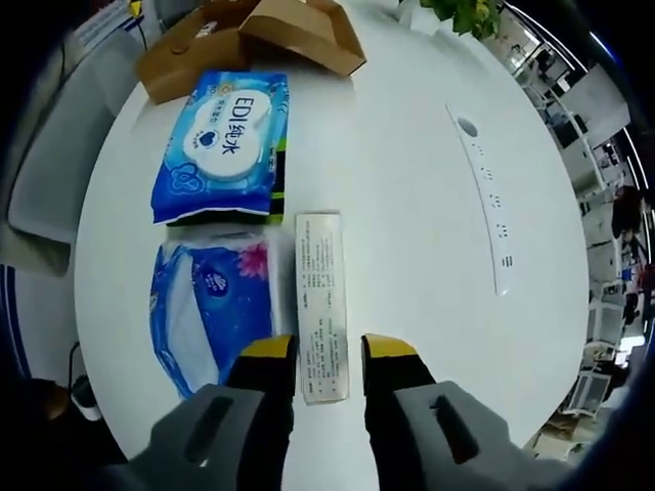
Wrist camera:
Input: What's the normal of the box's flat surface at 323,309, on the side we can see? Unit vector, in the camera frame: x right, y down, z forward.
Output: [0.13, -0.19, -0.97]
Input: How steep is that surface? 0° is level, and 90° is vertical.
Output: 1°.
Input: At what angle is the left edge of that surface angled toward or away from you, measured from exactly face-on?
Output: Toward by 6°.
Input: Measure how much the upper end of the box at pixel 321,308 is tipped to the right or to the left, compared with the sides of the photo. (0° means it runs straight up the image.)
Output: Left by 3°.
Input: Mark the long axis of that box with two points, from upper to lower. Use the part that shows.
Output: 316,212 and 328,402
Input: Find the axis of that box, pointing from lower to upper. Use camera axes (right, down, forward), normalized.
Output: [-0.06, -0.98, 0.19]
